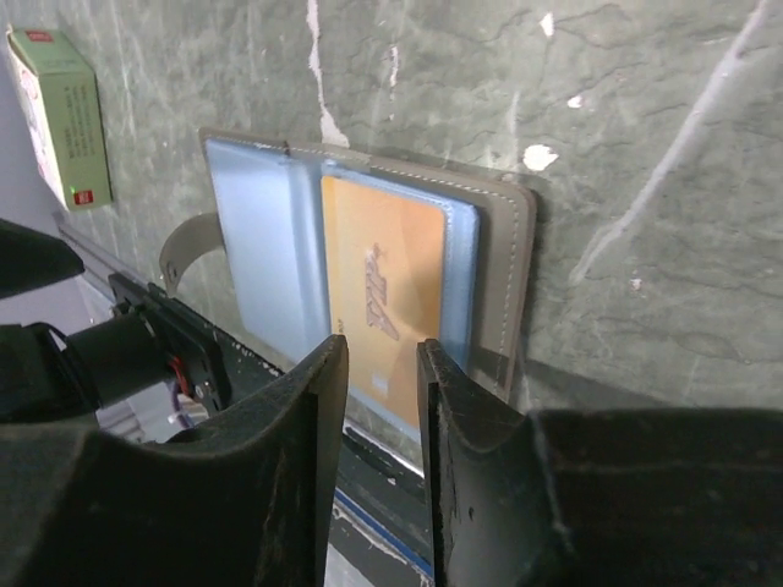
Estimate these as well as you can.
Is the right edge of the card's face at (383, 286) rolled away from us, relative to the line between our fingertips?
no

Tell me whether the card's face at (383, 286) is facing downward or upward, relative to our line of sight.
down

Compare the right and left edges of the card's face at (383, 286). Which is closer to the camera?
right

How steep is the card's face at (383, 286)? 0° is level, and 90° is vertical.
2°

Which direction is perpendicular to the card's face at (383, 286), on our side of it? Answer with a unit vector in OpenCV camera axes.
[-0.68, 0.36, -0.64]

